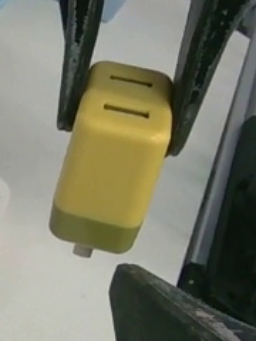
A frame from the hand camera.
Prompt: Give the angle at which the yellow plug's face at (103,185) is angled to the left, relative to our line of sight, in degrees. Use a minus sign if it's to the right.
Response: 7

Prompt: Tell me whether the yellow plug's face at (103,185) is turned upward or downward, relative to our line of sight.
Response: downward

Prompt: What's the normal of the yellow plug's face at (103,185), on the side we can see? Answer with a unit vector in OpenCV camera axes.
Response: (-0.07, 0.56, -0.82)

